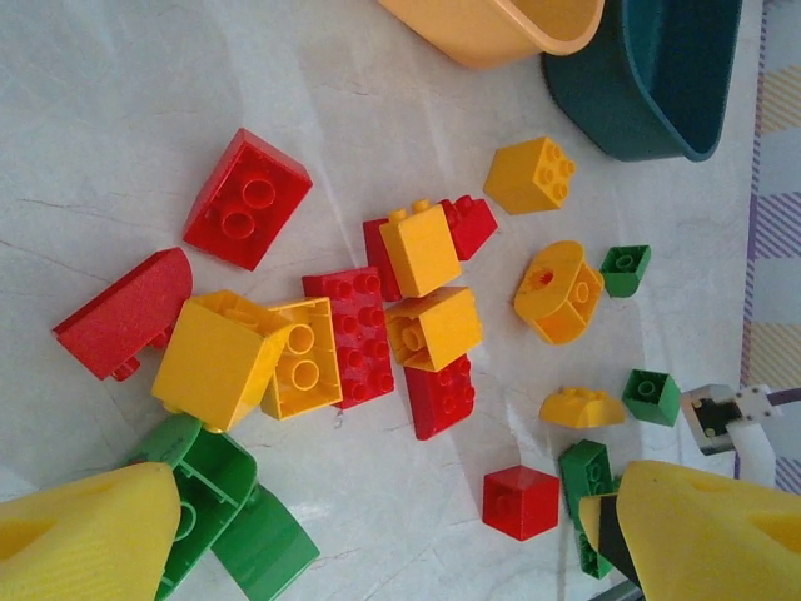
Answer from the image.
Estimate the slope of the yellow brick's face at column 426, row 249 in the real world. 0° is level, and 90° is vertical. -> 1 deg.
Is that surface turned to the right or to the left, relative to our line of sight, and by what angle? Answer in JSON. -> {"direction": "right", "degrees": 41}
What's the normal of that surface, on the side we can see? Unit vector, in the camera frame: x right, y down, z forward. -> [0.61, 0.02, -0.79]
